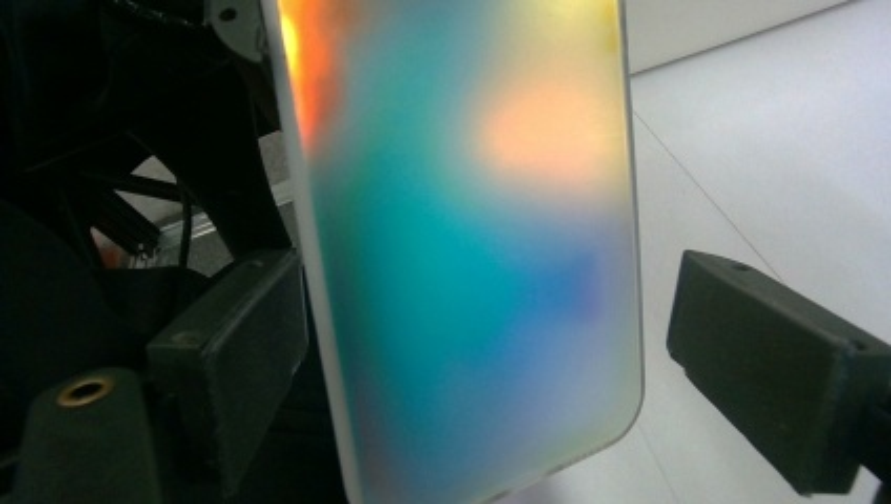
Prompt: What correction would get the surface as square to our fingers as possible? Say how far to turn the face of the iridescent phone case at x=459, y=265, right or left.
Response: Turn it left by 16 degrees

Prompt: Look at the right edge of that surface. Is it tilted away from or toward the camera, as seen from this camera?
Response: Away

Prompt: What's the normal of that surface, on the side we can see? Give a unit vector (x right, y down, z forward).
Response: [0.27, 0.10, -0.96]

